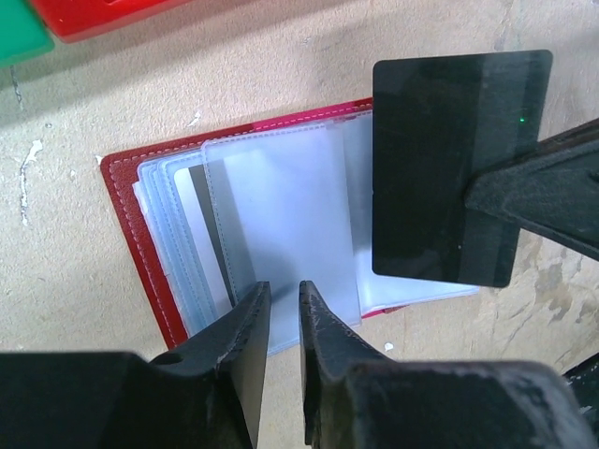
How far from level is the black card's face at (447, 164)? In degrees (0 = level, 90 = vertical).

39°

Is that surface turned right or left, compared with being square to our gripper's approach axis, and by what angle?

left by 20°

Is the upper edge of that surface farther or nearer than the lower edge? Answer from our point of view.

nearer

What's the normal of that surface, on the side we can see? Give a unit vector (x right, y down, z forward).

[-0.32, 0.39, -0.86]

